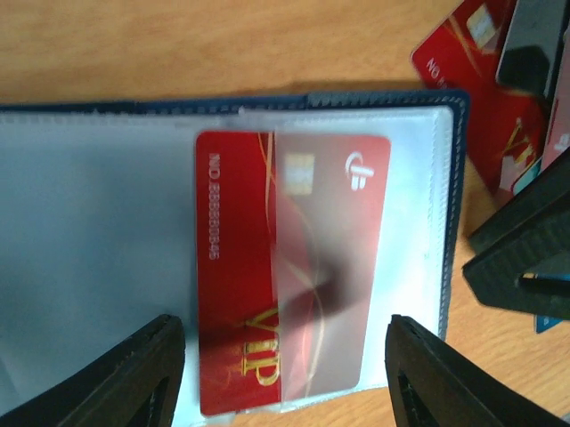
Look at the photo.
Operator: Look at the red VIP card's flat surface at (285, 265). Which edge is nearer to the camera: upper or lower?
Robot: The upper edge.
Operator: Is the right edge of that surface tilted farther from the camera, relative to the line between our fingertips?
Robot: Yes.
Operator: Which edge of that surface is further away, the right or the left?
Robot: The right edge.
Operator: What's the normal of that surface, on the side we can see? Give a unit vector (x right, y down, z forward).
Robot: [0.31, 0.25, -0.92]
